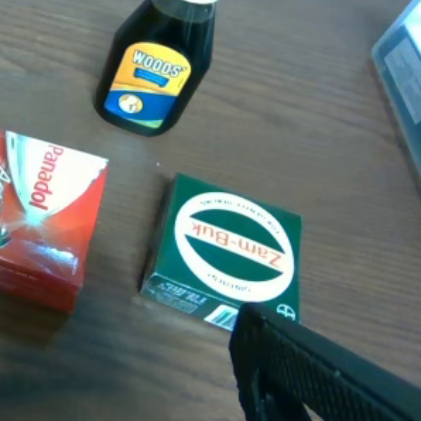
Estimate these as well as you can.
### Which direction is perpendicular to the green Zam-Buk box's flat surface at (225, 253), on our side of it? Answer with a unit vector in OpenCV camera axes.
x=0.40, y=-0.51, z=-0.76

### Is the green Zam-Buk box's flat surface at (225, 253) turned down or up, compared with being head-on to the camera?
up

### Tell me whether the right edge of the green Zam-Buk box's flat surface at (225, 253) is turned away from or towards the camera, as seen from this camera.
away

